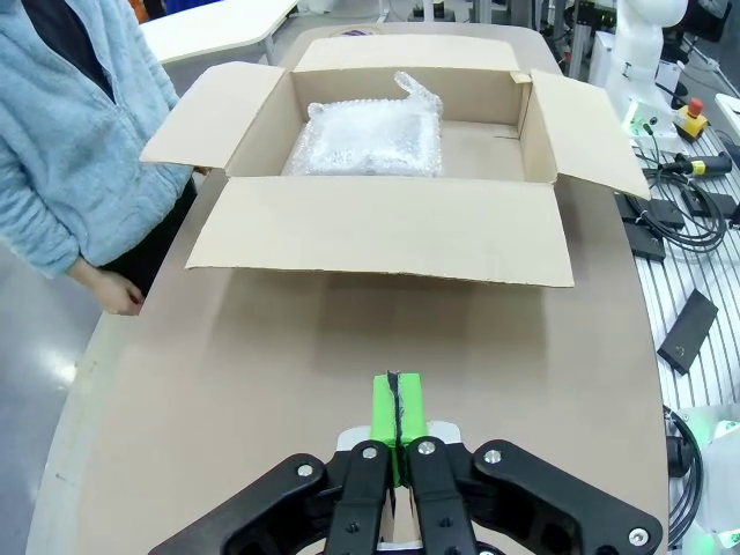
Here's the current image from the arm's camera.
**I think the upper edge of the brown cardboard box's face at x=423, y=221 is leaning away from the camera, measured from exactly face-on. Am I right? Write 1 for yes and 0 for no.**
1

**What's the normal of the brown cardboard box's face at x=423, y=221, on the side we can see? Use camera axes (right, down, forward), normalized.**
x=-0.09, y=-0.60, z=-0.80

